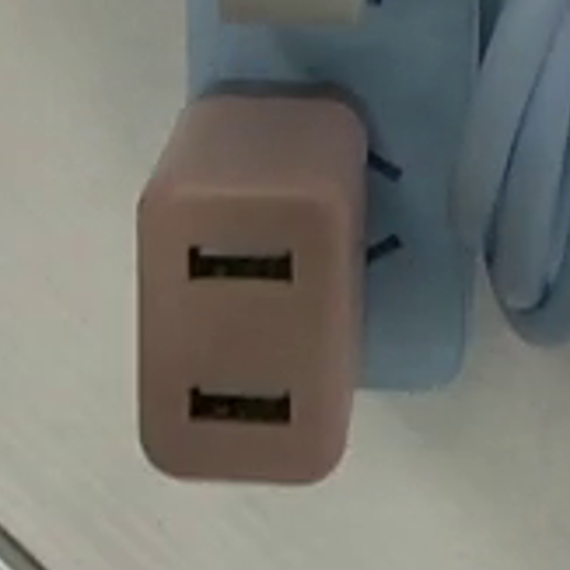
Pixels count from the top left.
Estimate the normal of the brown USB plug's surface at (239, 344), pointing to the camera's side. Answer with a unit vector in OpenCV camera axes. [-0.08, 0.36, -0.93]
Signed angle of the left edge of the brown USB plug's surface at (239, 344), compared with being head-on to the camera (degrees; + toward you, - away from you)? -7
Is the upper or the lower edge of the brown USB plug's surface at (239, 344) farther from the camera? lower
